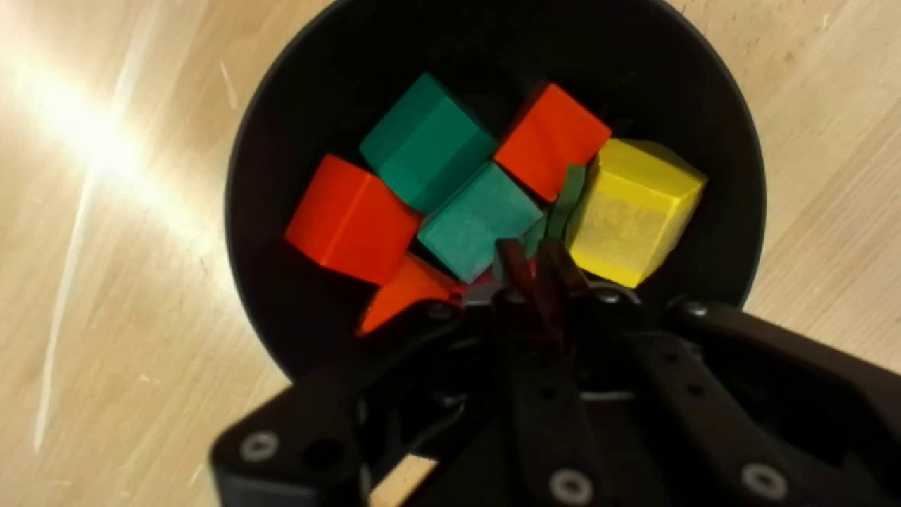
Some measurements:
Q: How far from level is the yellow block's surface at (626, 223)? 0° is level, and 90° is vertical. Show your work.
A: Normal (right, down, forward): (-0.19, 0.34, -0.92)
Up: (-0.03, 0.33, -0.94)
Result: 9 degrees
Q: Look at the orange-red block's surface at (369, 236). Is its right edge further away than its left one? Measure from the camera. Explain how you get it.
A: Normal (right, down, forward): (0.54, 0.39, -0.74)
Result: yes
